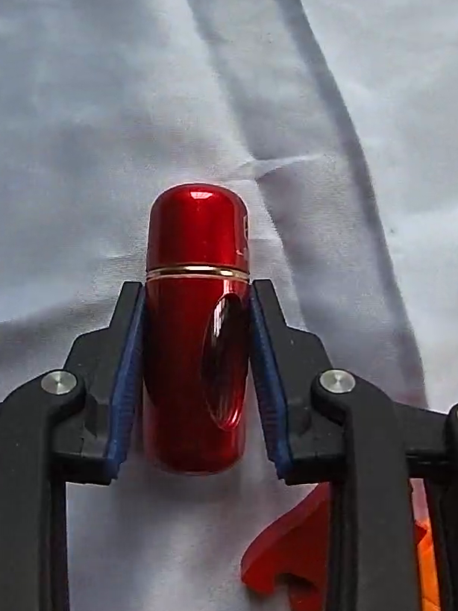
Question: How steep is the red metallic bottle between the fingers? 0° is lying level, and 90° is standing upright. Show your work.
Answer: Ends: lower column 192, row 473; upper column 199, row 184
Axis, upper to lower (right, down, forward): (-0.01, 1.00, -0.07)
Up: (-0.02, -0.06, -1.00)
Result: 0 deg.

